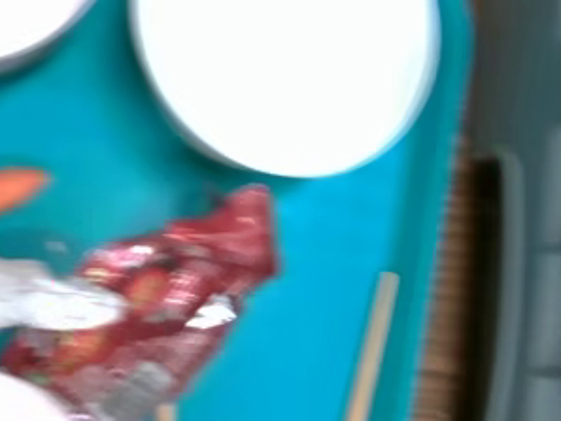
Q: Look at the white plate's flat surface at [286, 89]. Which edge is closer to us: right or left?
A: The left edge
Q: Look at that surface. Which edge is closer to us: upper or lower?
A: The lower edge
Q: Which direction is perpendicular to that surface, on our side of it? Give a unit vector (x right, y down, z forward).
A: (0.39, -0.15, -0.91)
